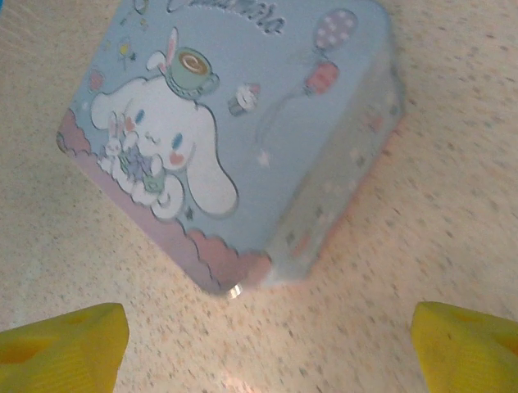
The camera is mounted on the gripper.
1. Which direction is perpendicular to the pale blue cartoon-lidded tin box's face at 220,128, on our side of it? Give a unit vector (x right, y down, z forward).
[-0.50, -0.18, -0.85]
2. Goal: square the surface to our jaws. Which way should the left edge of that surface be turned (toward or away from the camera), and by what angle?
turn it 28° toward the camera
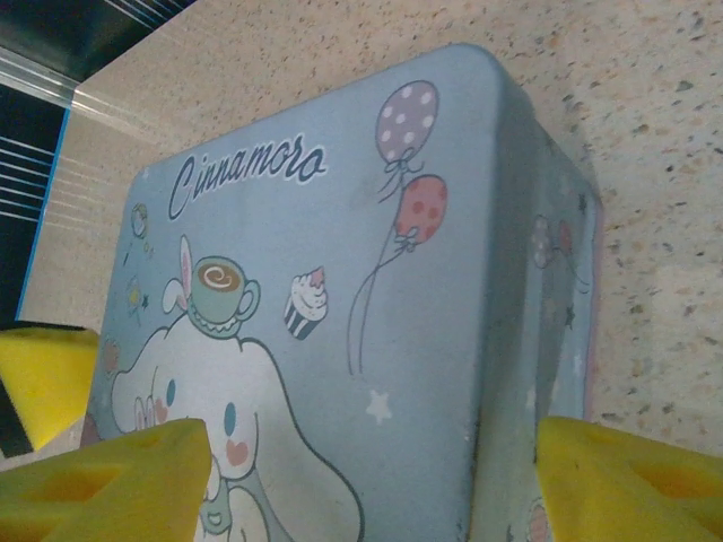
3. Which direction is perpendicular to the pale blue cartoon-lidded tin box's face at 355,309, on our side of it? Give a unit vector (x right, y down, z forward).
[-0.64, -0.19, -0.74]
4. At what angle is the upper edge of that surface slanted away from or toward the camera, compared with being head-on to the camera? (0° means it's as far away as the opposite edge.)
10° away from the camera
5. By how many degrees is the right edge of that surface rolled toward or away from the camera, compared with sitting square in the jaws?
39° toward the camera
